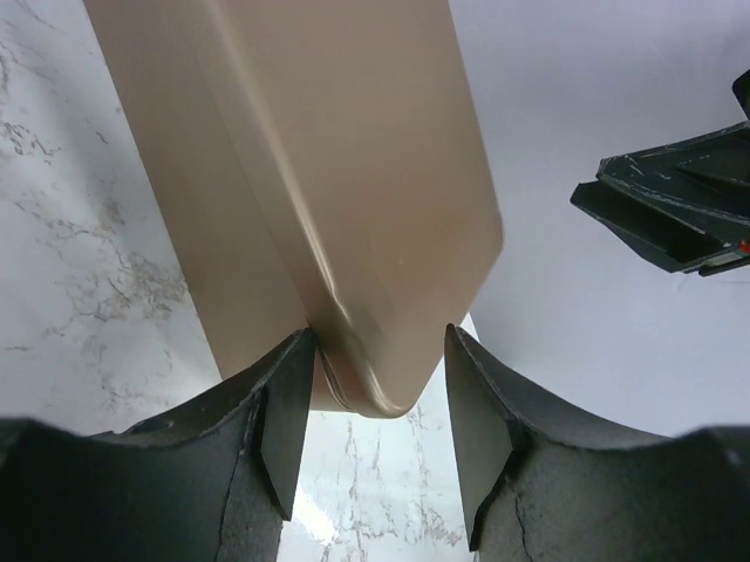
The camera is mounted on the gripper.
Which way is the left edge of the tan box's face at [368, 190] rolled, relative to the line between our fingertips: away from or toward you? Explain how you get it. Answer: Normal (right, down, forward): [0.83, -0.13, -0.54]
Line between the fingertips: [1.00, -0.01, -0.02]
Result: toward me
